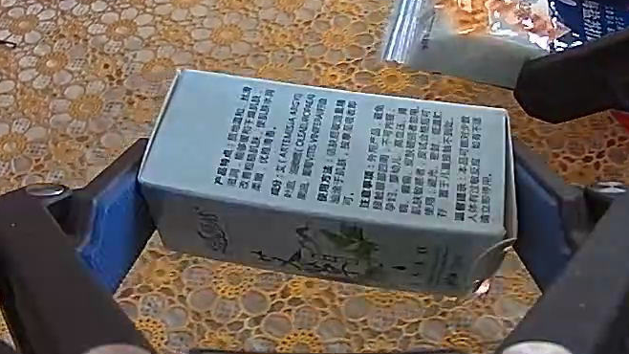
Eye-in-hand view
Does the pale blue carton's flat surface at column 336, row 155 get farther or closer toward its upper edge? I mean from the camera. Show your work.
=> Normal (right, down, forward): (0.00, -0.55, -0.84)
Result: Farther.
